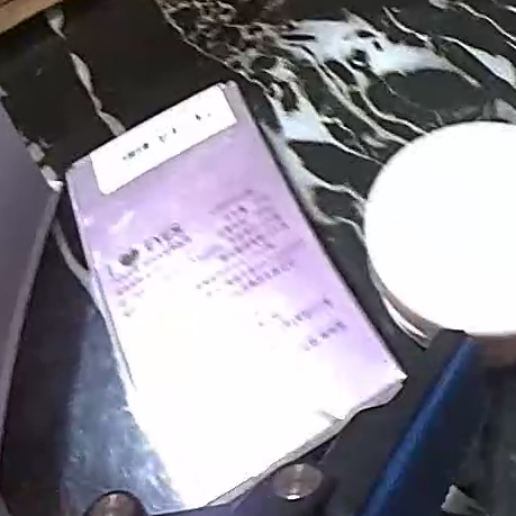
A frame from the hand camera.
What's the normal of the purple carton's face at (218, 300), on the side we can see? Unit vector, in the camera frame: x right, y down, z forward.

[-0.26, -0.50, -0.83]

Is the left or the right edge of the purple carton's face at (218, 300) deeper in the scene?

the left edge

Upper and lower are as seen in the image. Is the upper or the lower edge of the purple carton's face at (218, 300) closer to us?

the lower edge

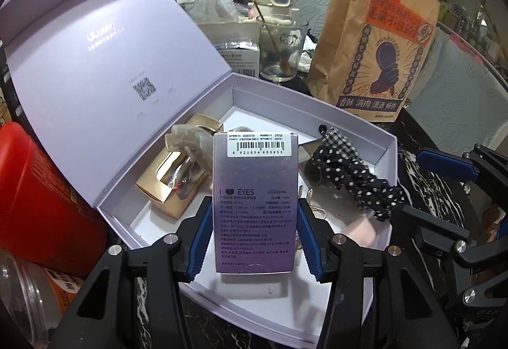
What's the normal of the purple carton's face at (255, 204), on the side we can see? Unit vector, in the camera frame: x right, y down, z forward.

[0.05, -0.02, -1.00]

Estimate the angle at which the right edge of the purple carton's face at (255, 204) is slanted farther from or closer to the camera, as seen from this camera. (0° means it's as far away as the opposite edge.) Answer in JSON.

{"direction": "farther", "degrees": 3}

